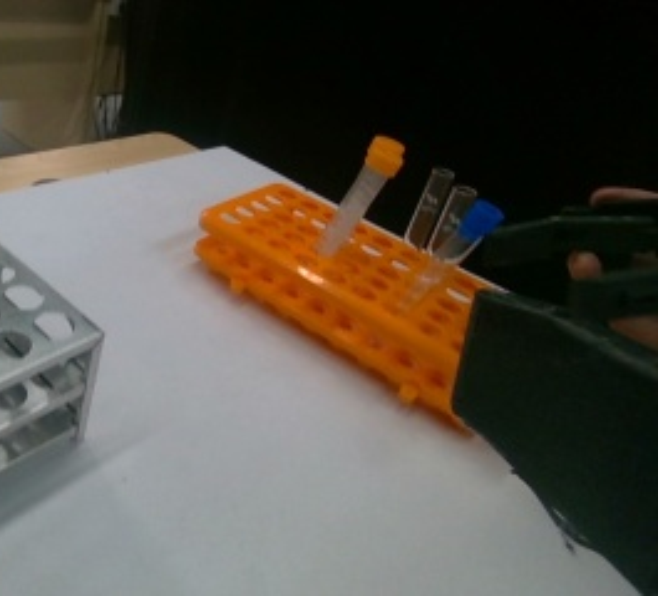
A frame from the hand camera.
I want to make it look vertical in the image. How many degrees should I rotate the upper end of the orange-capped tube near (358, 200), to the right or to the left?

turn it left by 33 deg

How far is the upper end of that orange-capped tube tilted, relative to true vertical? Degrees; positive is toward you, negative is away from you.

0

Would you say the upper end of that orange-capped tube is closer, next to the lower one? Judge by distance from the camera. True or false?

true

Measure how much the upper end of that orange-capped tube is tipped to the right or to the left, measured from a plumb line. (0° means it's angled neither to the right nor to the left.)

right by 7 deg

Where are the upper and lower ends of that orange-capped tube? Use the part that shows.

(395, 141) and (322, 255)

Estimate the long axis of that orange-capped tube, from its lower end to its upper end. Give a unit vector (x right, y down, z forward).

x=0.48, y=-0.73, z=-0.48

